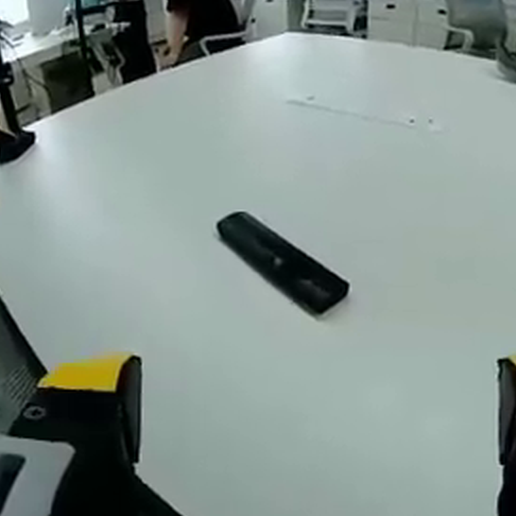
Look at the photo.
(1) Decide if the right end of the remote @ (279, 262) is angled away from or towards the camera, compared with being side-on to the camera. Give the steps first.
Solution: Ends: right (339, 306); left (221, 217)
Axis, left to right (right, down, forward): x=0.60, y=0.48, z=-0.63
Result: towards
